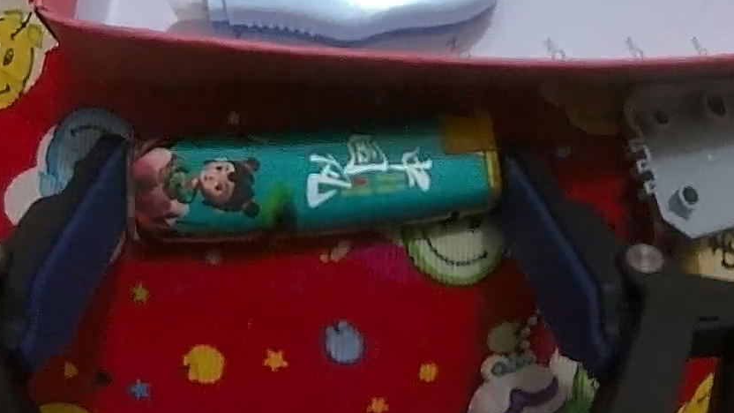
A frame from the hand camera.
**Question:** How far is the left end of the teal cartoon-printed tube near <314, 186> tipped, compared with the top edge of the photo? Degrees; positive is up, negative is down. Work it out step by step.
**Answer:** Ends: left <129, 196>; right <498, 161>
Result: -5

